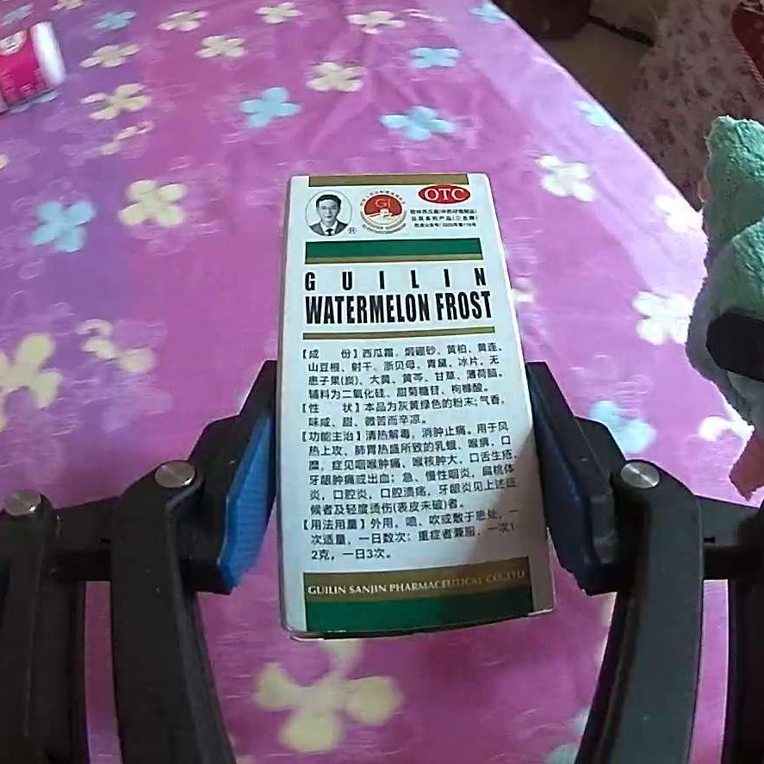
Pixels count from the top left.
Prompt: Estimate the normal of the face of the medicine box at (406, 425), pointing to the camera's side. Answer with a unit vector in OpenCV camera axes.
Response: (0.05, -0.30, -0.95)

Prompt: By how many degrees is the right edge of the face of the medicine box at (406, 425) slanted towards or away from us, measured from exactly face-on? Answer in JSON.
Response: {"direction": "away", "degrees": 5}

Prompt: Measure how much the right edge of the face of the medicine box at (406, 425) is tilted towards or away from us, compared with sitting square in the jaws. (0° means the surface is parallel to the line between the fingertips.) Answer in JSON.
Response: {"direction": "away", "degrees": 4}

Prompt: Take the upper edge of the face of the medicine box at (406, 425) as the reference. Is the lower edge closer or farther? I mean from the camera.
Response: closer

